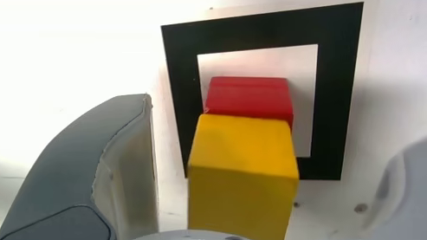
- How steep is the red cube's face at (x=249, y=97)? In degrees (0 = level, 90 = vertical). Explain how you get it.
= Normal (right, down, forward): x=0.02, y=-0.86, z=-0.51
Up: x=-0.09, y=0.50, z=-0.86
Result: 90 degrees
